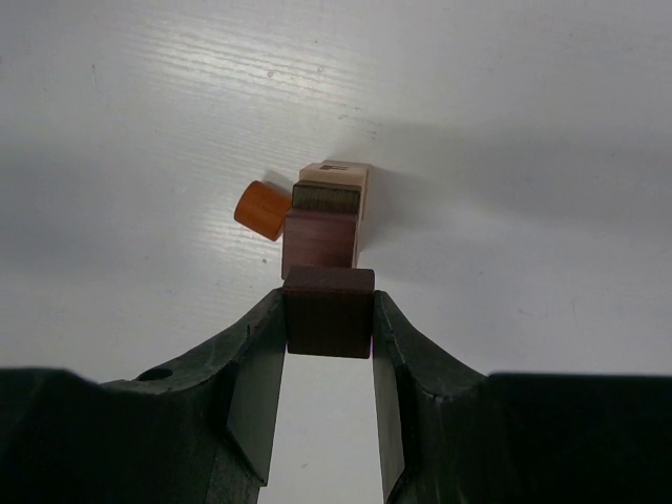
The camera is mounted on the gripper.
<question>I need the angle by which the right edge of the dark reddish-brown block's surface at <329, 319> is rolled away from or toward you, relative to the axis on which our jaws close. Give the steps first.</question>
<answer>Normal (right, down, forward): x=-0.09, y=0.39, z=-0.92
Line between the fingertips: x=1.00, y=0.00, z=-0.03
Result: Toward me by 3°.</answer>
